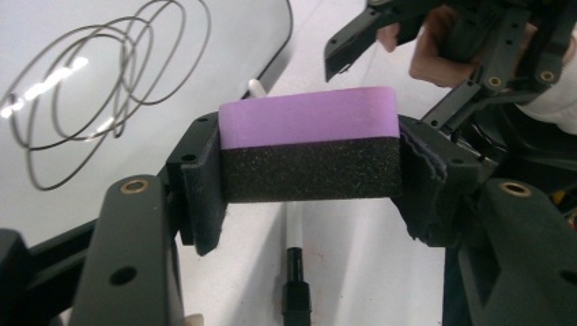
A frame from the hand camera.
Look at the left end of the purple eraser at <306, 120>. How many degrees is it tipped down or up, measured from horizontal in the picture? Down by 5°
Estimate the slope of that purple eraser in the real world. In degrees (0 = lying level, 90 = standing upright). 23°
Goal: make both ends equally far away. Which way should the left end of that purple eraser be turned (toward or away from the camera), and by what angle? Turn it toward the camera by 3°
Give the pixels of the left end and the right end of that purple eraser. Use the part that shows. <218, 128> and <397, 112>
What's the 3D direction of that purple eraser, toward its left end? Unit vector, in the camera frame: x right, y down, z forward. x=-0.99, y=0.07, z=0.12
